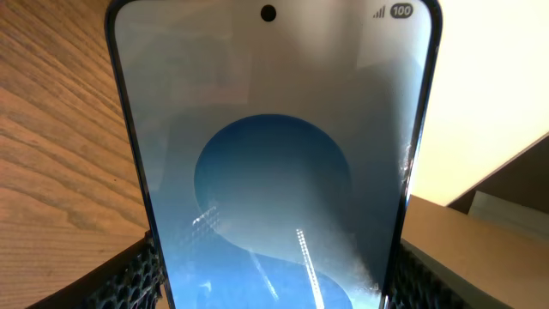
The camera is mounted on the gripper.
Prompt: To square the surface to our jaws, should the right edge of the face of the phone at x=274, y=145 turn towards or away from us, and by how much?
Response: turn it 4° away from us

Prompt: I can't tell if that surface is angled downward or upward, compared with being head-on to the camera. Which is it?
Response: downward

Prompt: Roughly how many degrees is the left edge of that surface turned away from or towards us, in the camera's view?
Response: 4° away from us

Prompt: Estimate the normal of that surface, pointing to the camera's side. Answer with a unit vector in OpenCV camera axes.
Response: x=-0.07, y=0.39, z=-0.92

